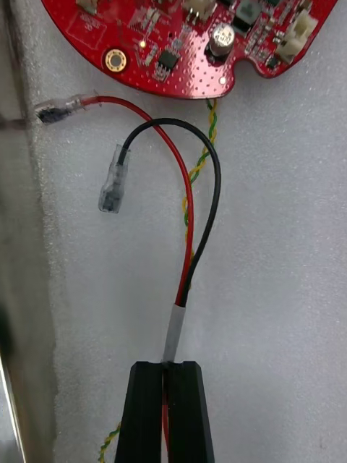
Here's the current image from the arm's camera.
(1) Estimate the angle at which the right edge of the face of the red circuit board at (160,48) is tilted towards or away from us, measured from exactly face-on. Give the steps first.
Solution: Normal (right, down, forward): (-0.01, 0.18, -0.98)
Result: Towards by 3 degrees.
